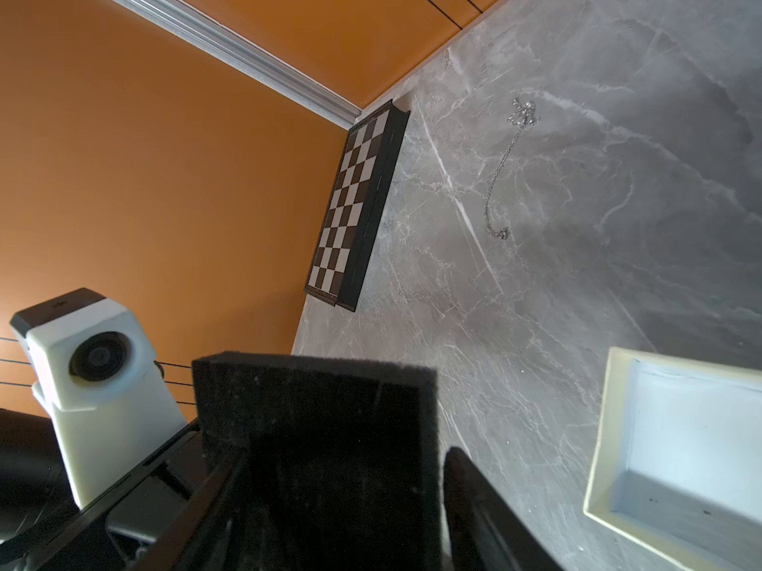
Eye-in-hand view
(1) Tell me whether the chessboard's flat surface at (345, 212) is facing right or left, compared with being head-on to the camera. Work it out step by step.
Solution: Normal (right, down, forward): x=-0.81, y=-0.26, z=-0.53
Result: left
